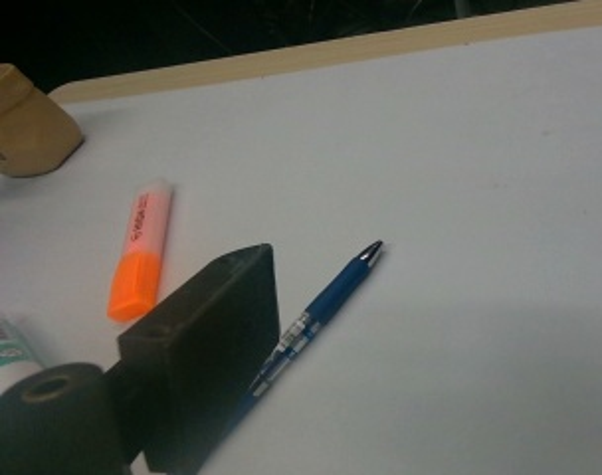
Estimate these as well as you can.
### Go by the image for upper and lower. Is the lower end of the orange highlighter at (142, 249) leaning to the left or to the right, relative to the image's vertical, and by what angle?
Left by 10°.

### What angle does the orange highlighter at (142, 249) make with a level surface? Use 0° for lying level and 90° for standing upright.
1°.

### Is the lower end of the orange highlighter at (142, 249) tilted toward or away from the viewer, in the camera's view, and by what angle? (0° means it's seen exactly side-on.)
Toward by 44°.

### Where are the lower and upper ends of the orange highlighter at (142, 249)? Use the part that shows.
(129, 321) and (155, 178)

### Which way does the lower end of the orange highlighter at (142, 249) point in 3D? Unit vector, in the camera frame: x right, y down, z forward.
(0.10, 0.71, -0.69)

